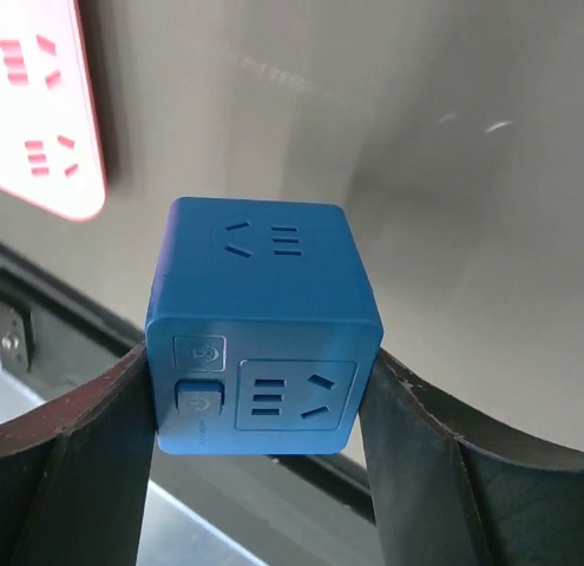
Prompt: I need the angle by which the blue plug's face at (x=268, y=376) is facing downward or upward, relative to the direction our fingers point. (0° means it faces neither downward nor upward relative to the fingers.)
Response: 18° up

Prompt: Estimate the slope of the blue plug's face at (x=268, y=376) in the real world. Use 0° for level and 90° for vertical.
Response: 33°

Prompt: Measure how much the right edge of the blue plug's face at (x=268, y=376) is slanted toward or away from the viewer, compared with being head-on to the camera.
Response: 5° away

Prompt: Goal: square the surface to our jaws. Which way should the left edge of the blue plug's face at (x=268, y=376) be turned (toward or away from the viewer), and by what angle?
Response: turn it 3° away from the viewer

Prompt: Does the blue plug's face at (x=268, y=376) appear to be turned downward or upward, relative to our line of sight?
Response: down

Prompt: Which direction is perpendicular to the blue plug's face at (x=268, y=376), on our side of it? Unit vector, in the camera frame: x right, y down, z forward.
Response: x=0.10, y=0.52, z=-0.85

